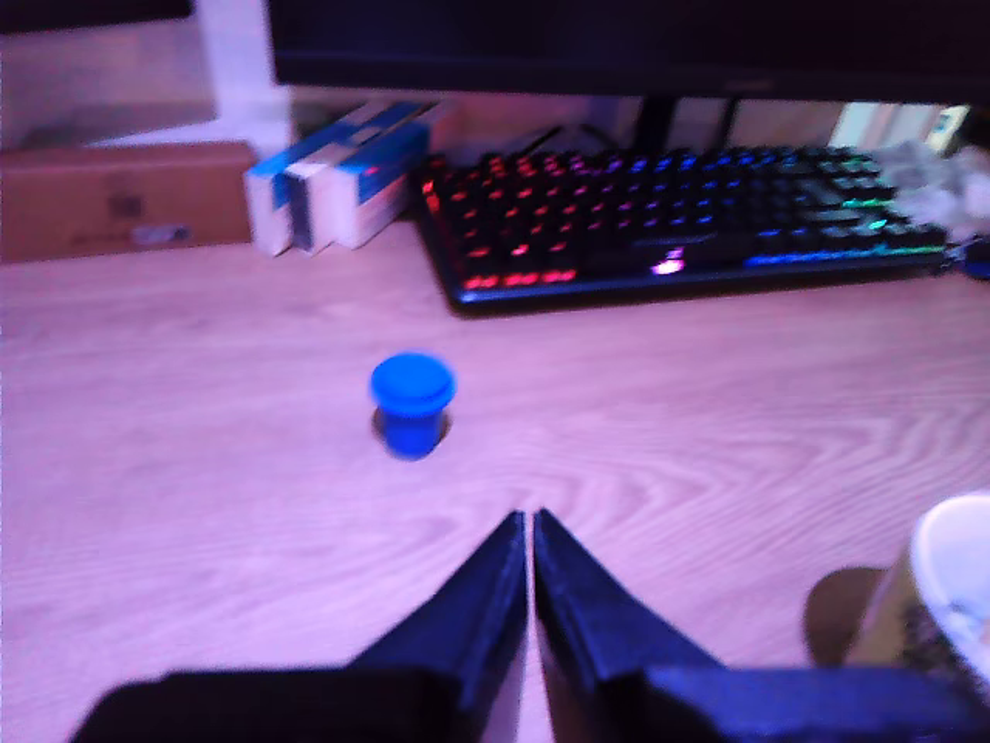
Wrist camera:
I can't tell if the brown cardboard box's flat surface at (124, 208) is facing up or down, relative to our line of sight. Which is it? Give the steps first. Normal (right, down, forward): [0.34, 0.66, -0.67]
Result: Down.
